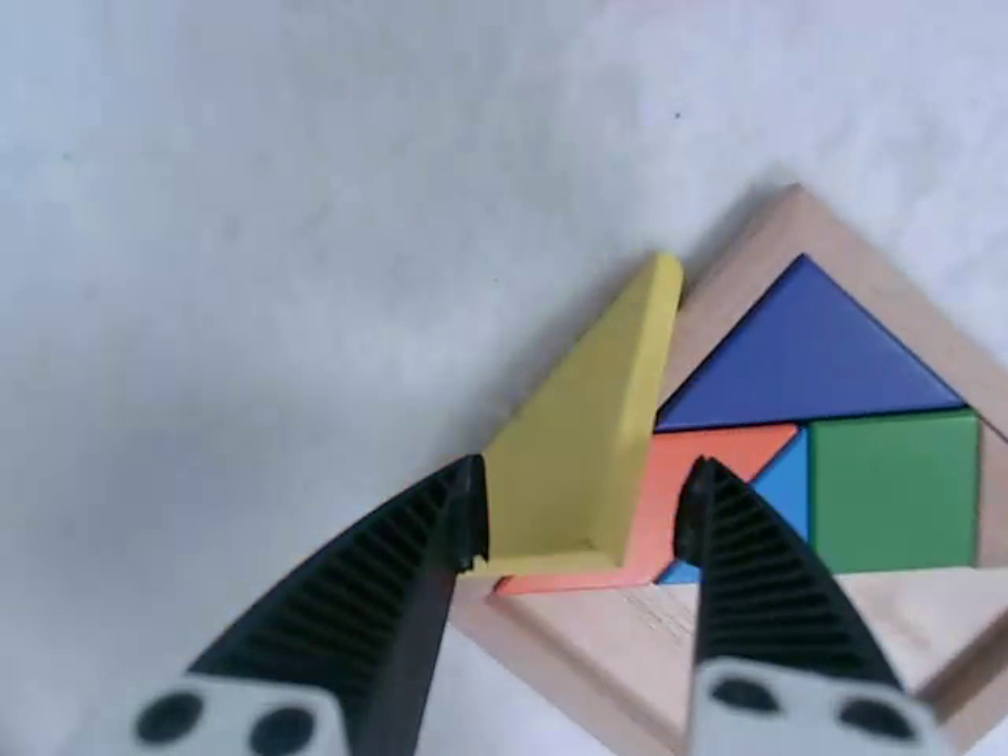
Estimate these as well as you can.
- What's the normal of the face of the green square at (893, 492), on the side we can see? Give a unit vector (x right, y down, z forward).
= x=0.00, y=0.23, z=-0.97
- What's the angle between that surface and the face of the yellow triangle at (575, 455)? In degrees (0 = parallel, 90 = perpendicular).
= 74 deg
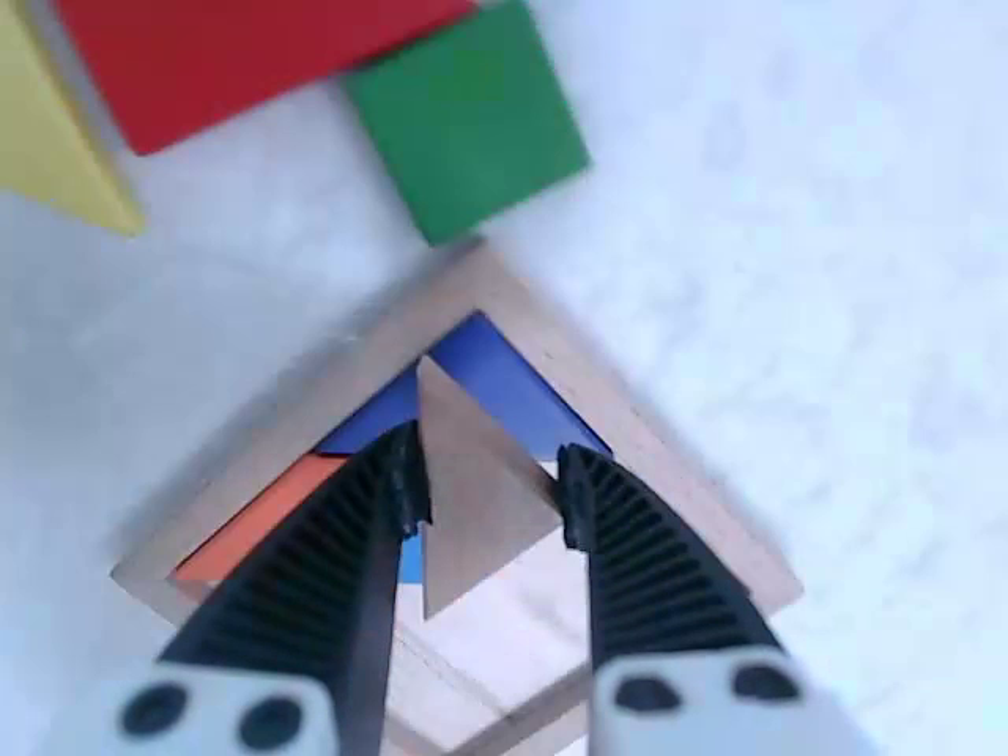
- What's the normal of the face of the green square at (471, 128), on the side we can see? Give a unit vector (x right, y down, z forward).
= x=-0.06, y=0.35, z=-0.94
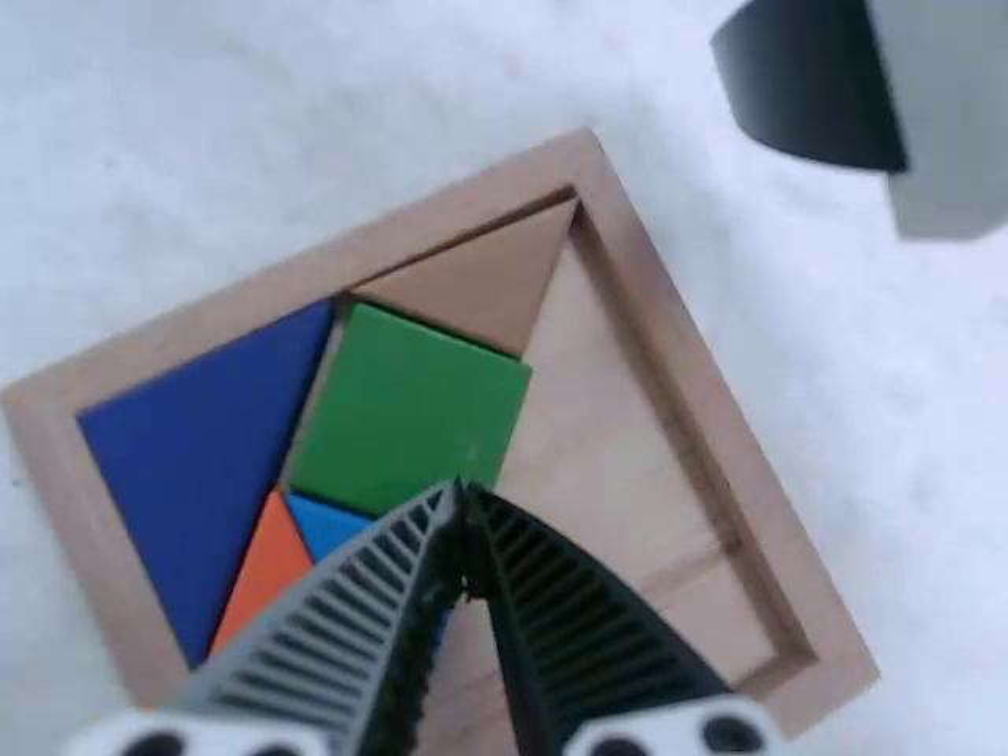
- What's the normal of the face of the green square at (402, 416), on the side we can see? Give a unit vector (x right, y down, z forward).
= x=0.09, y=-0.15, z=-0.98
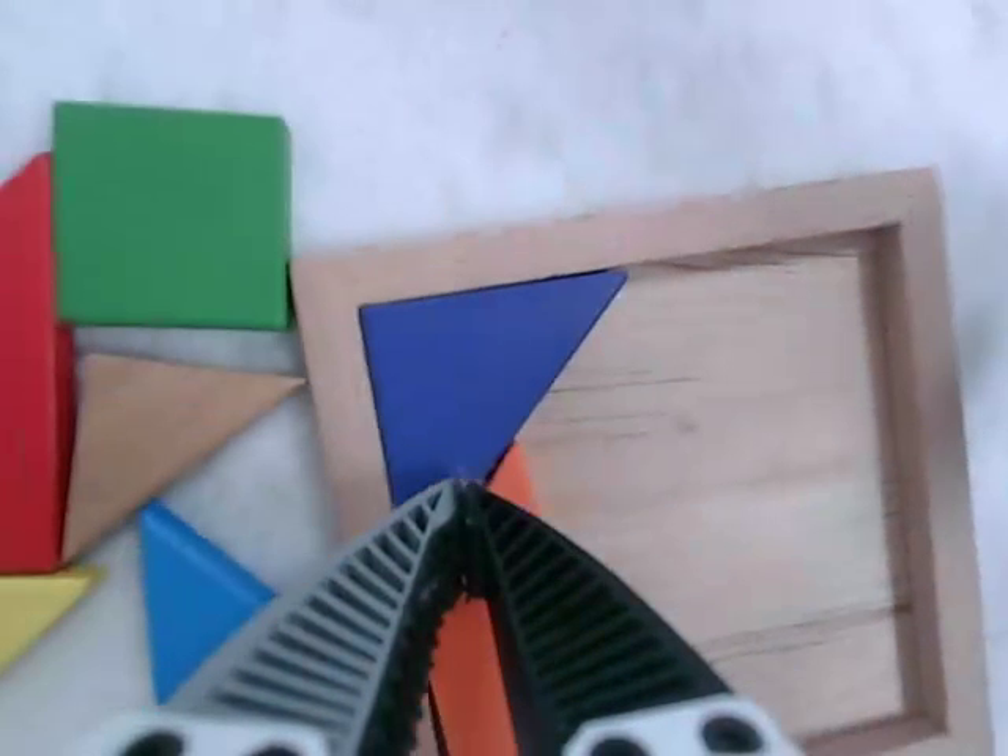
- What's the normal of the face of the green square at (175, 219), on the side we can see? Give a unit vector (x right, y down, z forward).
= x=0.11, y=0.06, z=-0.99
